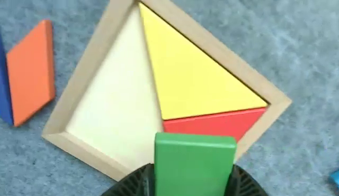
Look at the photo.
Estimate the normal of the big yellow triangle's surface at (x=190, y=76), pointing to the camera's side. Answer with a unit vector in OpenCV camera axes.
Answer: (-0.04, 0.24, -0.97)
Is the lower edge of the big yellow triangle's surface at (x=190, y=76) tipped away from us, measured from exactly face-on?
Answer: yep
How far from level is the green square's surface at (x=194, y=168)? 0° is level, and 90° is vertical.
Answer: 4°
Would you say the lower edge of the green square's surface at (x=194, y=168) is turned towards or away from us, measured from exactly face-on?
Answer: away
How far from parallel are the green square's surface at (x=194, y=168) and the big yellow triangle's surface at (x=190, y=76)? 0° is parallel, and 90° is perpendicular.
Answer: 5°
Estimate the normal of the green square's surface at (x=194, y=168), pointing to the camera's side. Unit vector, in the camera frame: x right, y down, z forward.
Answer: (-0.05, 0.32, -0.95)
